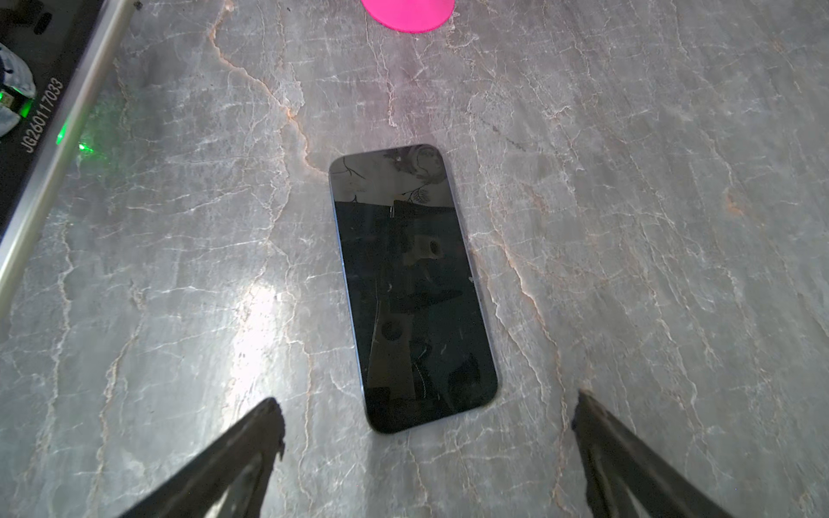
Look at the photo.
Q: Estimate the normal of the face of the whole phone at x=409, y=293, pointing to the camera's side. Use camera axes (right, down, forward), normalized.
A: x=0.09, y=-0.26, z=-0.96
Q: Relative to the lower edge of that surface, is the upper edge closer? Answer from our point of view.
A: Nope
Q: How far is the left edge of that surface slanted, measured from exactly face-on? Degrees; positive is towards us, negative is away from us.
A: 4
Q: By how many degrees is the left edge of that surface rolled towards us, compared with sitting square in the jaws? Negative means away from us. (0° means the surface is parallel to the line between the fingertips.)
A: 7
